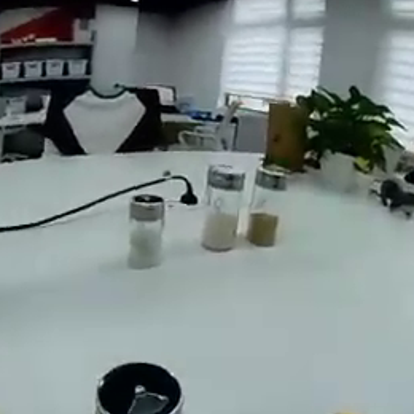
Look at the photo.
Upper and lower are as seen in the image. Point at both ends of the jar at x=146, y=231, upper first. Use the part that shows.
x=150, y=194 and x=142, y=269
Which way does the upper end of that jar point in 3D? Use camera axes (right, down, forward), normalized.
(0.17, -0.95, -0.27)
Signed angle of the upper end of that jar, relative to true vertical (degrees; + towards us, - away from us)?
-2
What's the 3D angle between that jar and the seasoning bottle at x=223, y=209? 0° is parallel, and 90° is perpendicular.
4°
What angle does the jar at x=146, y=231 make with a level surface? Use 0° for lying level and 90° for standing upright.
87°
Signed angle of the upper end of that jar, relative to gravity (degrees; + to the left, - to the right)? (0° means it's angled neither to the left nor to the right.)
-3
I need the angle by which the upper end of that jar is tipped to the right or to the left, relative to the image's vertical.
Right by 6°
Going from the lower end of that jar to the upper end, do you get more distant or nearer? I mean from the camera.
Nearer
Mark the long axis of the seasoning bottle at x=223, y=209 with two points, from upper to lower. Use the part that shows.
x=229, y=167 and x=217, y=251
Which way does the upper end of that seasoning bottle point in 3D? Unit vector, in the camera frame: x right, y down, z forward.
(0.11, -0.94, -0.31)
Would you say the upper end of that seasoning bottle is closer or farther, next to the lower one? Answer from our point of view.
Closer
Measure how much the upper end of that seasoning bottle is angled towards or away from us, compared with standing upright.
0°
